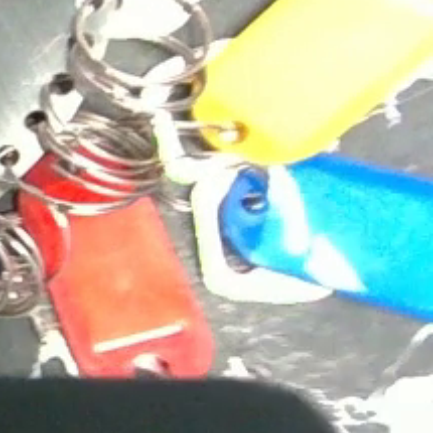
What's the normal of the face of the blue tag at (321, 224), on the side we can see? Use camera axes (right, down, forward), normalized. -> x=0.12, y=0.08, z=-0.99
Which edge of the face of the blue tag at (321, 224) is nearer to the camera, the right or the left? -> Left
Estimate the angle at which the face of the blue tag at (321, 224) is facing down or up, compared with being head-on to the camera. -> 5 degrees down
